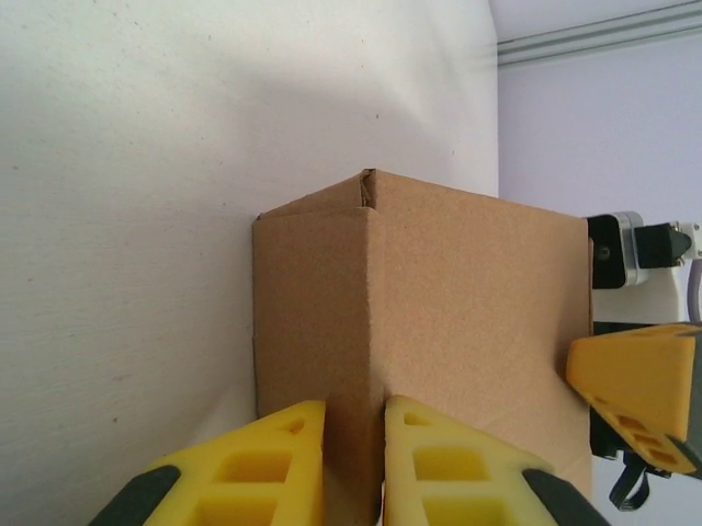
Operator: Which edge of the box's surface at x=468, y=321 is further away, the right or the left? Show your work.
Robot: Normal (right, down, forward): [0.72, -0.01, -0.69]
Result: right
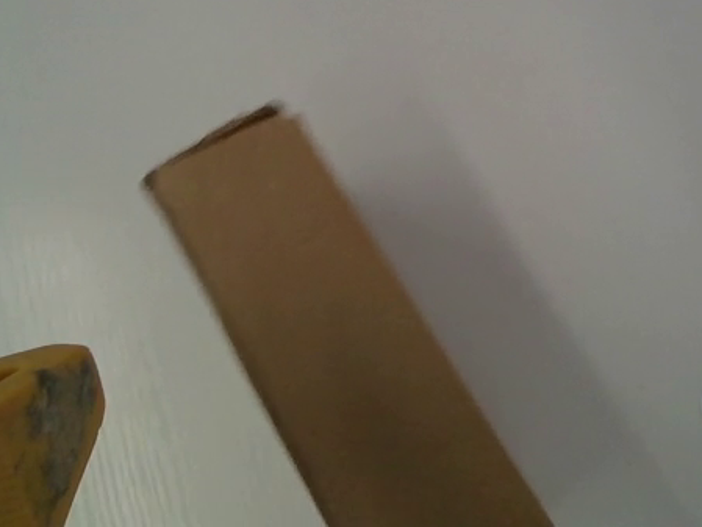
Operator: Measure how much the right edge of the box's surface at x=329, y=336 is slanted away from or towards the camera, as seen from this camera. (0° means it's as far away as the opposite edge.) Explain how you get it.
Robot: Normal (right, down, forward): [0.00, -0.15, -0.99]
Result: towards by 2°
